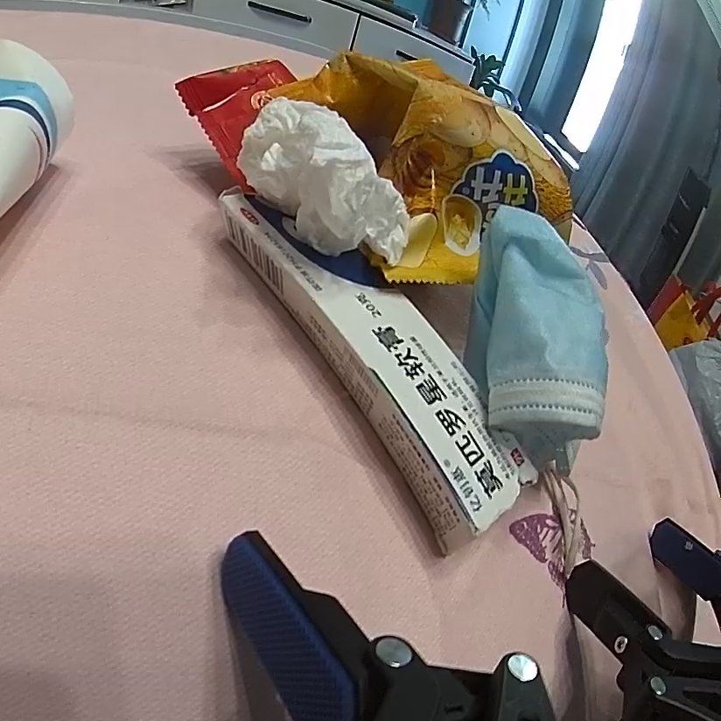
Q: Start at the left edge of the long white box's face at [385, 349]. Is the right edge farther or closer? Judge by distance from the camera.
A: farther
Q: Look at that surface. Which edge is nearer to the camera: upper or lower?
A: lower
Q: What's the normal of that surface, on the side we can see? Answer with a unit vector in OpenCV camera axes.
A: x=0.43, y=-0.63, z=-0.65
